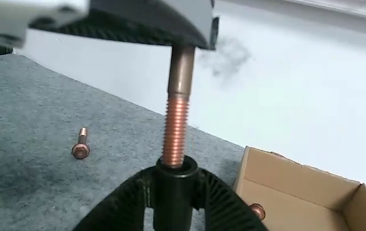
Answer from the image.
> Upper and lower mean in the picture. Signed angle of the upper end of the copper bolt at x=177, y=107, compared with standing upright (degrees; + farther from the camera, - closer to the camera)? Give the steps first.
Ends: upper x=183, y=45; lower x=171, y=167
Axis, lower to upper (right, down, forward): [0.10, -0.99, -0.07]
Up: [0.21, -0.91, -0.36]
Result: 17
